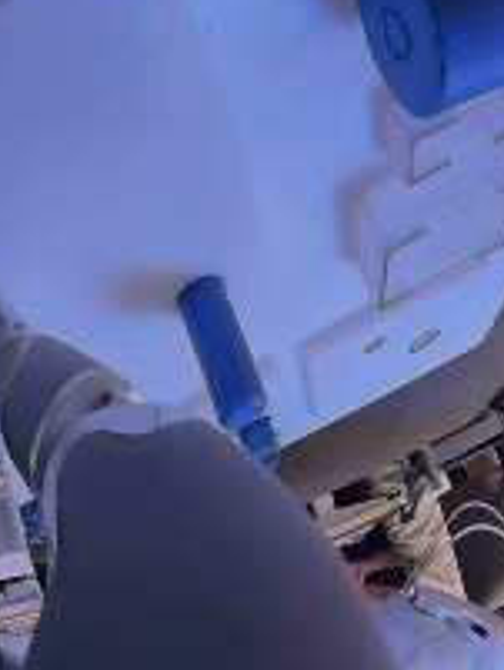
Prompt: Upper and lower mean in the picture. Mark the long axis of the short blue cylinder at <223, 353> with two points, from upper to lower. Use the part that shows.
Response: <196, 281> and <247, 425>

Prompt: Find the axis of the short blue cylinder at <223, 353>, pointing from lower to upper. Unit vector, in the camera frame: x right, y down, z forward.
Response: [-0.39, -0.80, 0.46]

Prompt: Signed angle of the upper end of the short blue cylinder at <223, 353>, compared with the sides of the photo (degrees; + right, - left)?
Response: -20

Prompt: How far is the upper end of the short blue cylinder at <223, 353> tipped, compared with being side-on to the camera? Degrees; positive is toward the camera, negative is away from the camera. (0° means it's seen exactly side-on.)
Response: -28

